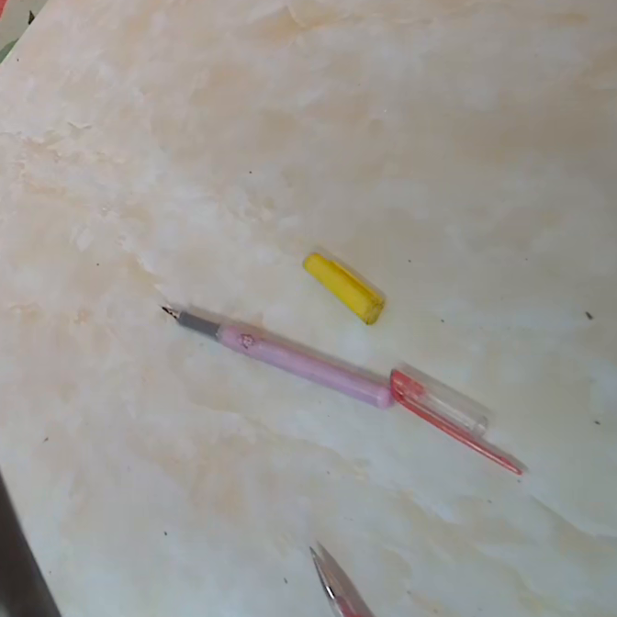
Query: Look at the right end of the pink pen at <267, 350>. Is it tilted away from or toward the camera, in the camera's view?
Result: Toward the camera.
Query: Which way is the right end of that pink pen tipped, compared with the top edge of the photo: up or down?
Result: Down.
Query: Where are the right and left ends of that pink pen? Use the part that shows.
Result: <393, 399> and <162, 309>
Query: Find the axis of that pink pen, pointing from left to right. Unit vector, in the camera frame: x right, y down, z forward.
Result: (0.89, 0.24, -0.38)
